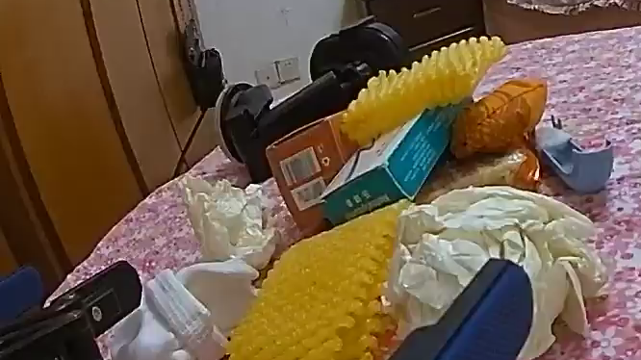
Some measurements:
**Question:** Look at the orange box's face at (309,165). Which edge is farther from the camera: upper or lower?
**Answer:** The lower edge

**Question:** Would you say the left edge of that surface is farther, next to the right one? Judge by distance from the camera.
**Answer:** Yes

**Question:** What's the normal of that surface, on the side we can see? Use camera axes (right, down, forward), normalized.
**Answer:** x=-0.42, y=0.19, z=-0.89

